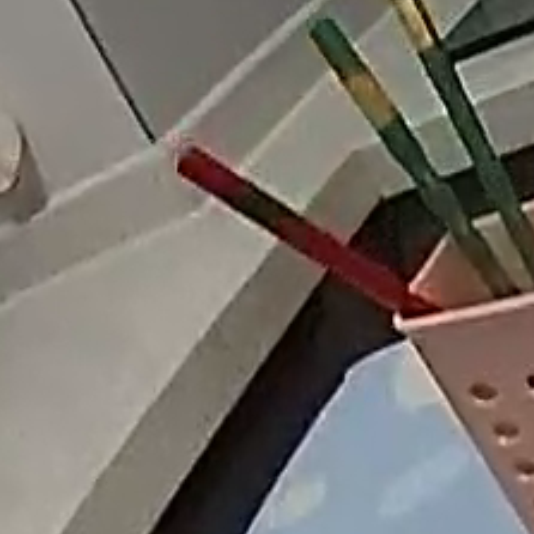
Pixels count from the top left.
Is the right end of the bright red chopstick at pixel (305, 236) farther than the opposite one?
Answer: Yes
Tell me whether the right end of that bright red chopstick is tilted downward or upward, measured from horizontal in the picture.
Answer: Down
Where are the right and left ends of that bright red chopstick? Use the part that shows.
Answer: (433, 320) and (178, 152)
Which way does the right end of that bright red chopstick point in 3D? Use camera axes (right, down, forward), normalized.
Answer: x=0.81, y=0.51, z=0.28
